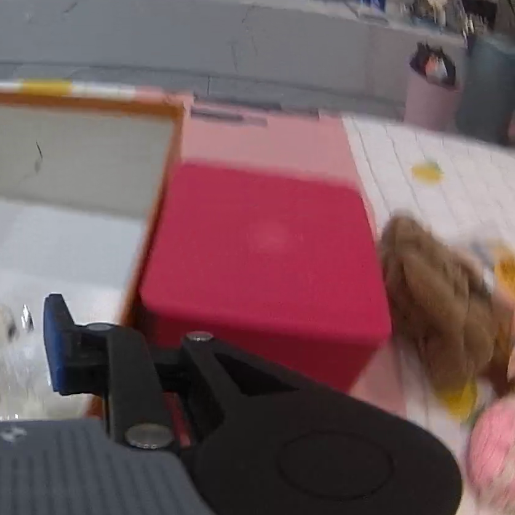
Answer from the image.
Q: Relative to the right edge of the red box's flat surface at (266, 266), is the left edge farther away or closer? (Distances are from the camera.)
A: closer
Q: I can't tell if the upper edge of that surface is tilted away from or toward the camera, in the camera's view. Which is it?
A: away from the camera
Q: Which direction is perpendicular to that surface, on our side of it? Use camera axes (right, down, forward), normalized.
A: (0.20, -0.72, -0.66)
